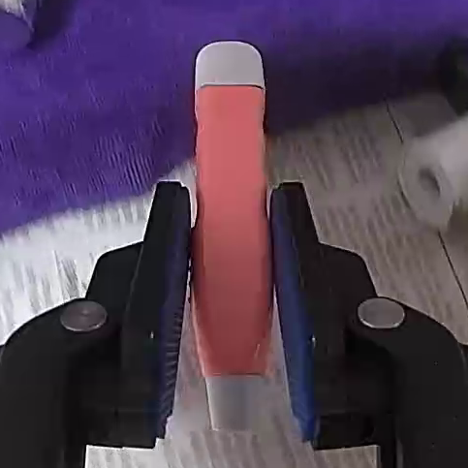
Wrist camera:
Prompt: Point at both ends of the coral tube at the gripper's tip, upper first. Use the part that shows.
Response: 231,42 and 231,429

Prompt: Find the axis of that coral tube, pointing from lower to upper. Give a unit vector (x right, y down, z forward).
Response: x=0.00, y=-0.98, z=0.20

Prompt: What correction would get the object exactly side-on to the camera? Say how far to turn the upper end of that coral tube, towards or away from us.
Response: Turn it towards us by 13°.

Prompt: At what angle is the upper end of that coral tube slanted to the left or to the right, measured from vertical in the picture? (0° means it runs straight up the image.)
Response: 0°.

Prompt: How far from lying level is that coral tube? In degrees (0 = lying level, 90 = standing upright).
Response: 7°.

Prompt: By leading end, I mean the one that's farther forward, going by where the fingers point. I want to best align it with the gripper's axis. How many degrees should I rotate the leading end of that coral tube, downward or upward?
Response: Turn it downward by 45°.

